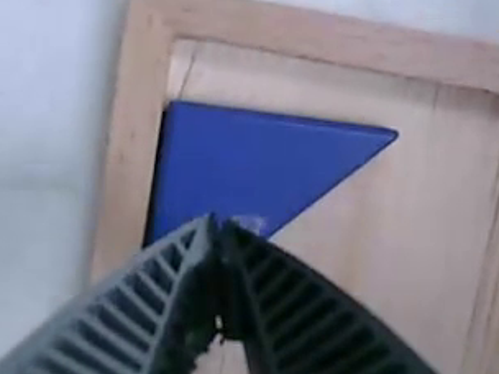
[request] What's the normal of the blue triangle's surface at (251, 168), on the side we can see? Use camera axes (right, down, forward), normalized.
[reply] x=0.05, y=0.20, z=-0.98
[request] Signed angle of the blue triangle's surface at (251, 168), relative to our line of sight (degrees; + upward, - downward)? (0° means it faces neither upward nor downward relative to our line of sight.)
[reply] -10
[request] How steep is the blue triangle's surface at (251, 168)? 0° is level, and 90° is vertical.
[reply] 1 deg
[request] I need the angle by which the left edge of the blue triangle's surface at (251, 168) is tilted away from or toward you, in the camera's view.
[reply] 3 deg toward
